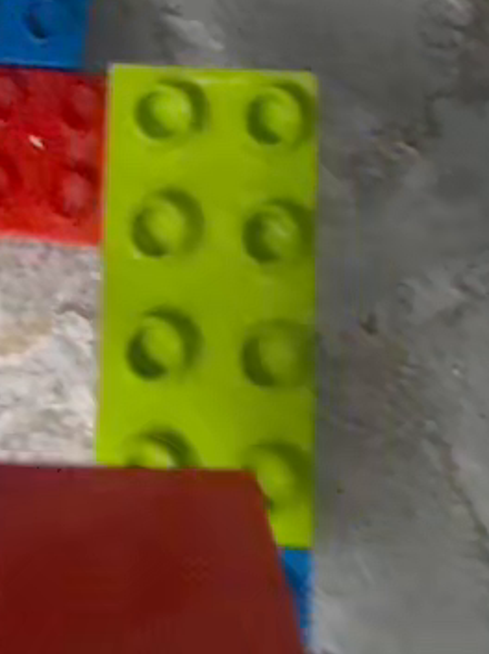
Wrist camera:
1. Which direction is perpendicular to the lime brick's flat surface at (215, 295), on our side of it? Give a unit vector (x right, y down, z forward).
x=0.09, y=-0.01, z=-1.00
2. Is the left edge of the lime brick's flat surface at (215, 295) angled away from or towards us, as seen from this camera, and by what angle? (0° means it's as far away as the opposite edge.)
Towards us by 4°
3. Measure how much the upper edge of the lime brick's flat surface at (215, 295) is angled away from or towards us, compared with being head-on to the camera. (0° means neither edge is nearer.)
Away from us by 2°
